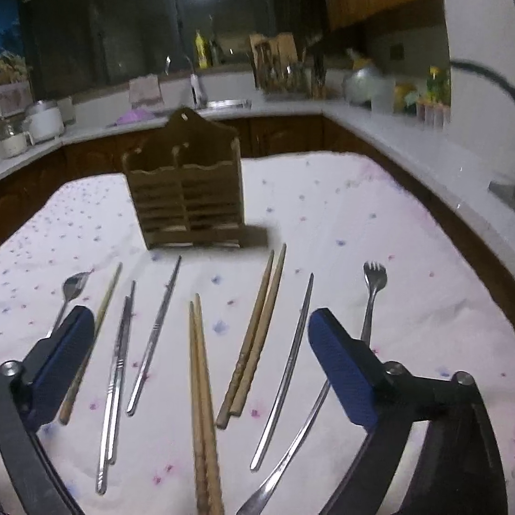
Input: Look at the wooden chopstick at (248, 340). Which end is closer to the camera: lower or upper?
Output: The lower end.
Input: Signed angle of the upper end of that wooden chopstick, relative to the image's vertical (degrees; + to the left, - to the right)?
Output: -17
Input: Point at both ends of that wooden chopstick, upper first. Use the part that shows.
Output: (273, 249) and (218, 428)
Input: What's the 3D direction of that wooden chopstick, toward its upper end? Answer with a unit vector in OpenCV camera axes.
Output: [0.18, -0.58, 0.80]
